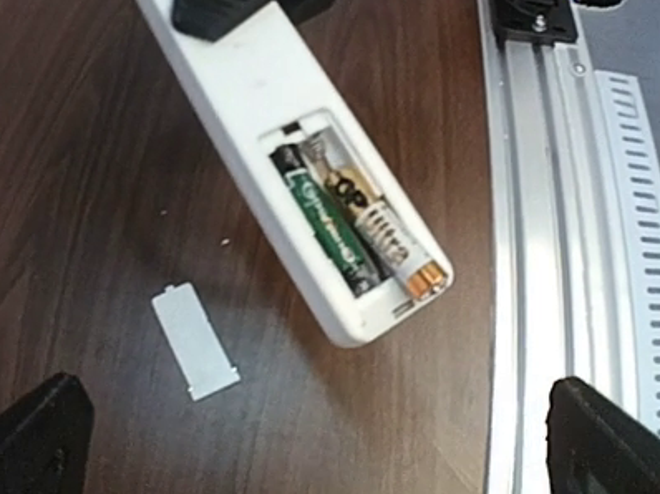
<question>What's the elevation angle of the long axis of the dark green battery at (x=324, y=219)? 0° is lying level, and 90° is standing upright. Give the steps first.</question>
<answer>Ends: lower (x=370, y=289); upper (x=278, y=148)
Axis, upper to lower (right, down, forward): (0.54, 0.84, -0.05)
Up: (0.03, -0.39, -0.92)
Result: 15 deg</answer>
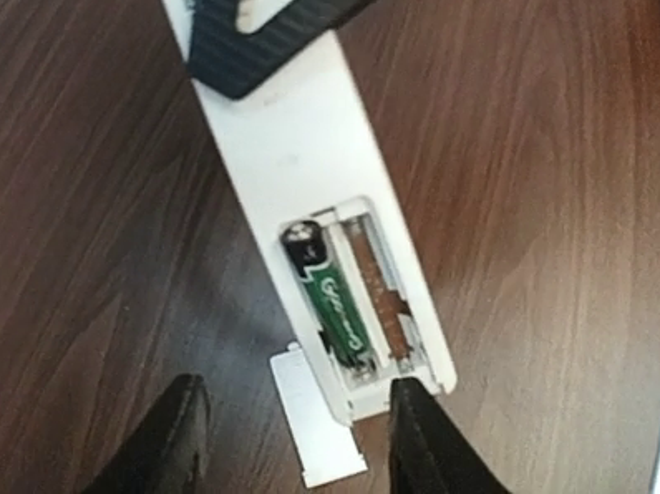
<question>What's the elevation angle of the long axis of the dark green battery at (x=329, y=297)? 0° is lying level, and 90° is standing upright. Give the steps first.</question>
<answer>Ends: lower (x=363, y=371); upper (x=296, y=223)
Axis, upper to lower (right, down, forward): (0.36, 0.82, 0.45)
Up: (-0.06, -0.33, -0.94)
Result: 46 deg</answer>
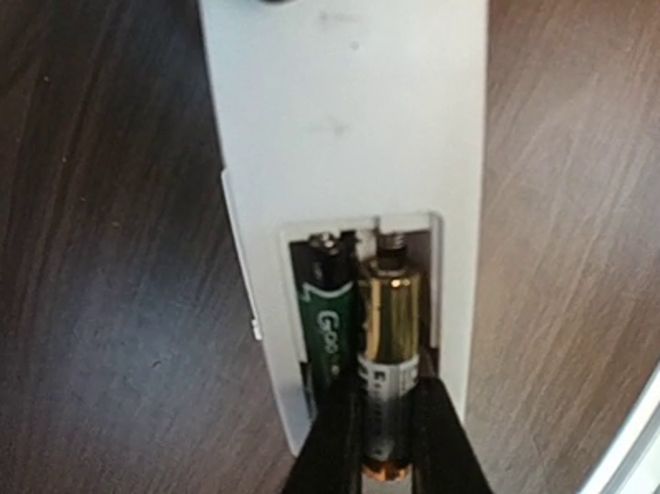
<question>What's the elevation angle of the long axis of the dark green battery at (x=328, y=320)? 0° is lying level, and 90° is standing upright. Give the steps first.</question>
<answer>Ends: upper (x=332, y=234); lower (x=324, y=405)
Axis, lower to upper (right, down, forward): (0.04, -0.79, -0.61)
Up: (-0.03, 0.25, -0.97)
Result: 23 deg</answer>
